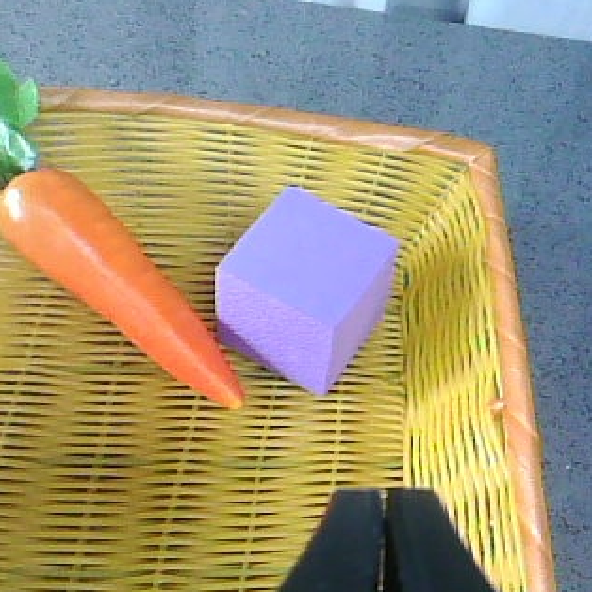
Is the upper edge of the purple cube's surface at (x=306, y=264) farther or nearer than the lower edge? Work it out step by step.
Normal (right, down, forward): (0.08, -0.58, -0.81)
Result: farther

